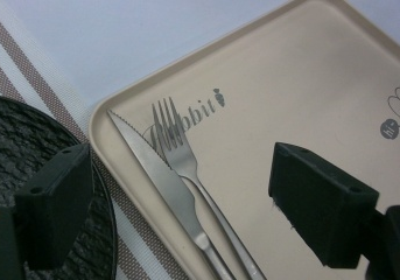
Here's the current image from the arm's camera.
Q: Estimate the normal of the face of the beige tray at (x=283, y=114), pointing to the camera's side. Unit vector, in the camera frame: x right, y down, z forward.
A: [0.33, -0.40, -0.85]
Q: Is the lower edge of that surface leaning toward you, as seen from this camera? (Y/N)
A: Y
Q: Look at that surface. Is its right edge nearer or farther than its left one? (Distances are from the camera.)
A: farther
